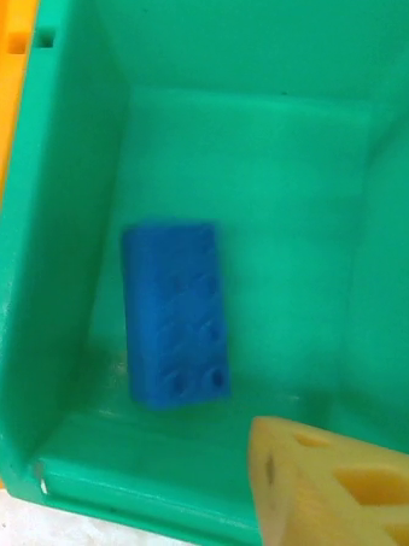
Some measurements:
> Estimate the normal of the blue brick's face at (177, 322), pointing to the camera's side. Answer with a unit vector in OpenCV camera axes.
[0.26, -0.20, -0.94]
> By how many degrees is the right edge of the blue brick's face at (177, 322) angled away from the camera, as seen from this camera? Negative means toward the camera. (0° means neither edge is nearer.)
12
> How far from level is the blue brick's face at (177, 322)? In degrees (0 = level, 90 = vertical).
19 degrees
